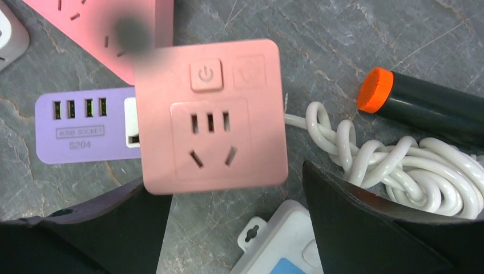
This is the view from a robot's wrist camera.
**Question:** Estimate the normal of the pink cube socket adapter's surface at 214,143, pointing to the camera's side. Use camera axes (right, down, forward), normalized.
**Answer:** (0.04, 0.02, -1.00)

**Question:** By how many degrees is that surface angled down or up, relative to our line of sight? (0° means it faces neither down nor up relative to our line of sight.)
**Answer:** down by 3 degrees

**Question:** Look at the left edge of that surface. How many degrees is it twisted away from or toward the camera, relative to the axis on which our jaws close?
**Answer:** toward by 2 degrees

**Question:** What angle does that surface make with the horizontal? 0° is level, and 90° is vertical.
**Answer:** 5 degrees

